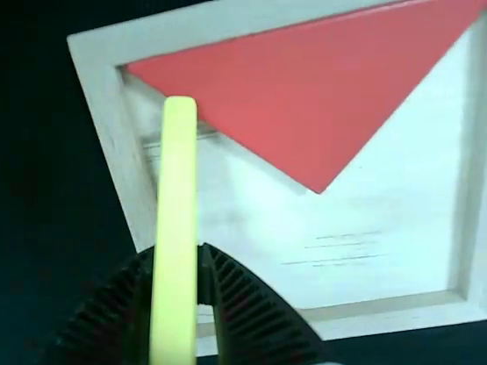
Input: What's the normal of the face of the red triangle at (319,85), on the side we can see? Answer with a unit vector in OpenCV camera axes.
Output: x=0.10, y=0.40, z=-0.91
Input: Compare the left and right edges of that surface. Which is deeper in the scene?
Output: right
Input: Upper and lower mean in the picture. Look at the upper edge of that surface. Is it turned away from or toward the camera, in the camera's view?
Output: toward
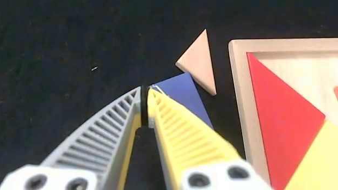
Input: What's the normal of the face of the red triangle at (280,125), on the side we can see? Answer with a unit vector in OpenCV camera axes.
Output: x=0.21, y=-0.21, z=-0.96
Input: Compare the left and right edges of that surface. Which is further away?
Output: right
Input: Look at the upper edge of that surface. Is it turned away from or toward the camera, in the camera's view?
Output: away
